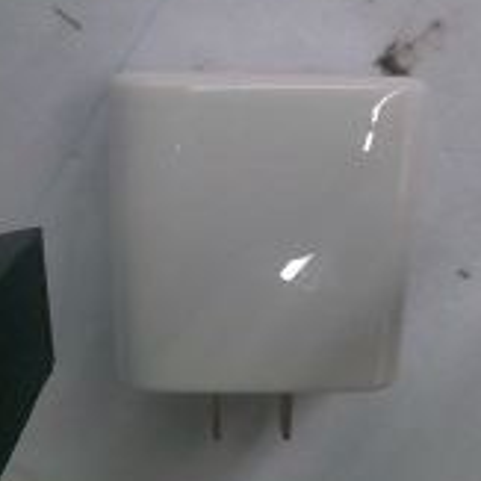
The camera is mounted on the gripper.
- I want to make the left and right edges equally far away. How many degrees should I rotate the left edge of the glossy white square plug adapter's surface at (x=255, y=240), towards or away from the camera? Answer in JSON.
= {"turn": "away", "degrees": 5}
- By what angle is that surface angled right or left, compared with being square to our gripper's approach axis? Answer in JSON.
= {"direction": "right", "degrees": 1}
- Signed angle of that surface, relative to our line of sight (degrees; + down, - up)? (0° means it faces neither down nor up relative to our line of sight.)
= 14
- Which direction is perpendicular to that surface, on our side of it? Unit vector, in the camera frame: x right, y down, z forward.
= [0.05, 0.24, -0.97]
